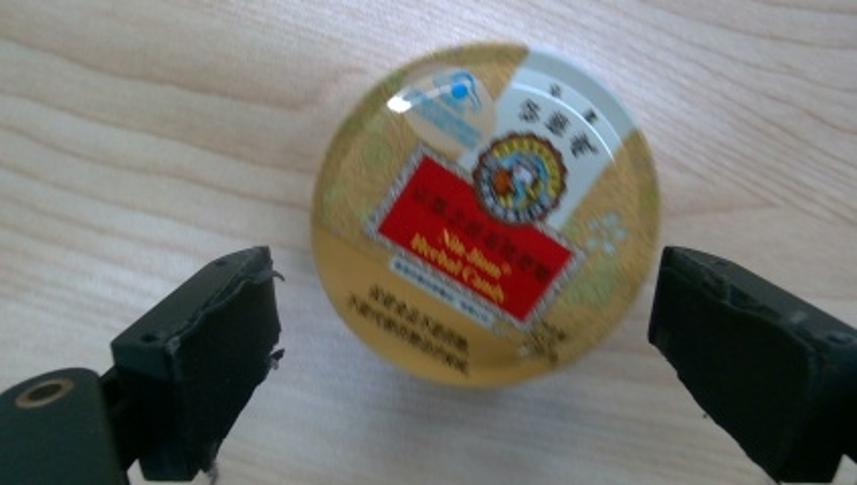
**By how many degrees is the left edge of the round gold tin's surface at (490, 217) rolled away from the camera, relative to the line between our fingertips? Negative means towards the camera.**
-1

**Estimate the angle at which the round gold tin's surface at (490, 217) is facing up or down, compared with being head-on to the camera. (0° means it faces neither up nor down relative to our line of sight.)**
11 degrees down

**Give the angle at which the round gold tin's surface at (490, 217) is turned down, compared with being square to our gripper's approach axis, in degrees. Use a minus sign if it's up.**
-4

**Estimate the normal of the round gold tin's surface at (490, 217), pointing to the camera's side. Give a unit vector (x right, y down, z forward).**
[0.03, 0.24, -0.97]

